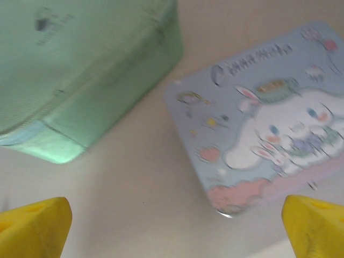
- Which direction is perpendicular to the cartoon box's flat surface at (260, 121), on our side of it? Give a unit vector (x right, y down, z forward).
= (-0.11, -0.31, -0.95)
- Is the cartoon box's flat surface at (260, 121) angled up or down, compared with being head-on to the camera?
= Up.
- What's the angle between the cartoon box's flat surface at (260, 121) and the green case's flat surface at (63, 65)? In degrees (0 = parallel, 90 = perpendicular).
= 5°.
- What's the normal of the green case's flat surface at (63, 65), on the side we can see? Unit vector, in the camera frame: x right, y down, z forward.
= (-0.15, -0.37, -0.92)
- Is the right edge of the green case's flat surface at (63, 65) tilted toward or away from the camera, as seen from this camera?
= Toward the camera.
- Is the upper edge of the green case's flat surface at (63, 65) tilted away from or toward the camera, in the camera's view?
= Away from the camera.
